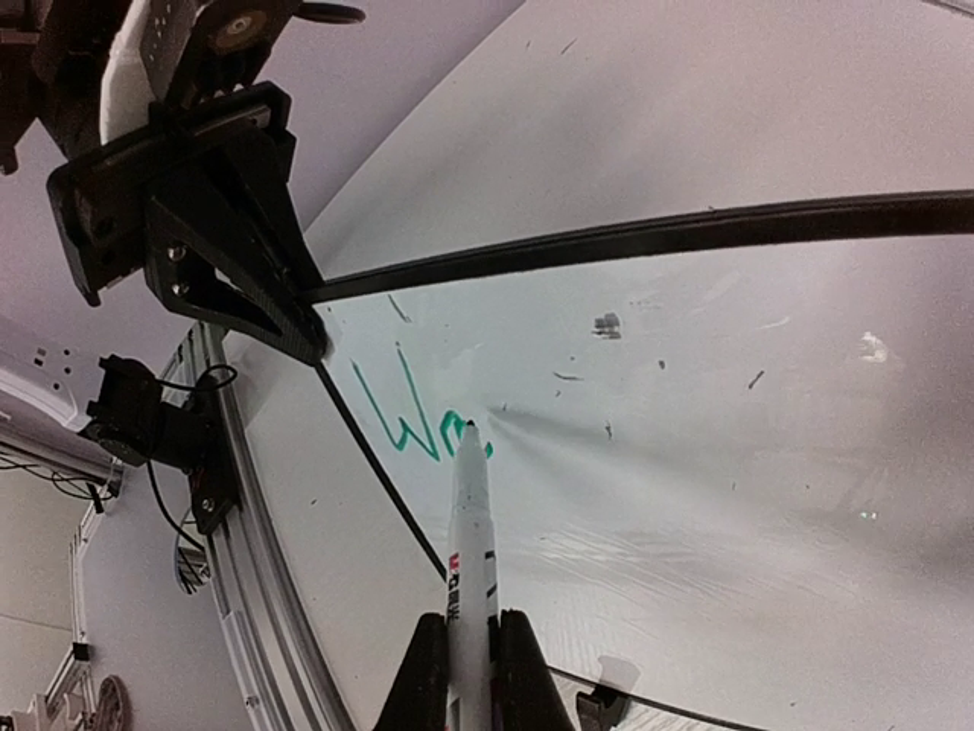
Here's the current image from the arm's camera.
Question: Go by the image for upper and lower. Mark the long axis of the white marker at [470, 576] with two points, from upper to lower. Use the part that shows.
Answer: [471, 422] and [470, 730]

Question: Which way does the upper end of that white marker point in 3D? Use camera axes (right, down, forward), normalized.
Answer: x=-0.02, y=-0.54, z=0.84

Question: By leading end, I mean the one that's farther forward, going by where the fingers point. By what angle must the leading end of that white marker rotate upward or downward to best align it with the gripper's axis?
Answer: turn it 7° down

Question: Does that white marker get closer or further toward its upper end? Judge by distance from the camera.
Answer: further

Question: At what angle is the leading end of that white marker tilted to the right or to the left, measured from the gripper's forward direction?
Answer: 0°

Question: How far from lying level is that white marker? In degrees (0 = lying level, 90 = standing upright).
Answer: 24°

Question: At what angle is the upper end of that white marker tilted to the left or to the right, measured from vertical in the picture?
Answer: 0°

